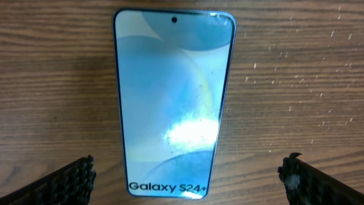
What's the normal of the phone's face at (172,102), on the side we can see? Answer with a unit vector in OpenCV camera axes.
[0.01, 0.42, -0.91]
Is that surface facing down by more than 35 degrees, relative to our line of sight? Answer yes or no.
No.
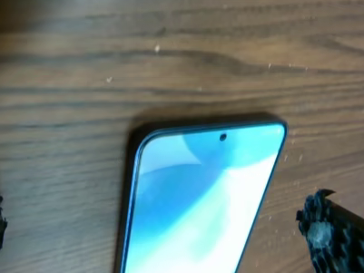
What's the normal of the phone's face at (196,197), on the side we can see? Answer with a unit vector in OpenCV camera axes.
[0.46, 0.49, -0.74]
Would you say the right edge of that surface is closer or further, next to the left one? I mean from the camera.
Further.
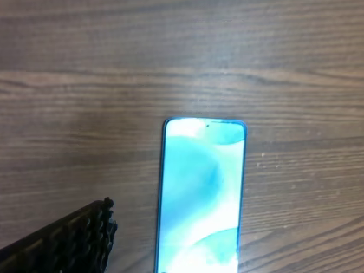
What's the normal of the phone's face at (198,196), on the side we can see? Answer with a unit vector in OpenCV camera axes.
[0.04, 0.11, -0.99]
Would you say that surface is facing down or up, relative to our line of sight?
Down.
